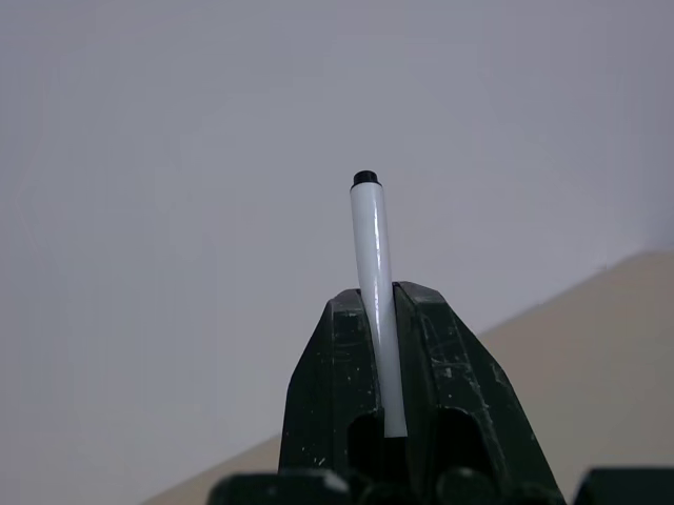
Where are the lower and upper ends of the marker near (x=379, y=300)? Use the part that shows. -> (x=397, y=437) and (x=362, y=171)
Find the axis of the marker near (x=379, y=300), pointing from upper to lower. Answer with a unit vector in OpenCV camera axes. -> [0.07, 0.87, -0.50]
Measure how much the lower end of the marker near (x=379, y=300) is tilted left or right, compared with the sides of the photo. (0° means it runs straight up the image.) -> 7° right
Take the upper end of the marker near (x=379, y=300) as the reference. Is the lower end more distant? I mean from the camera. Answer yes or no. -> No
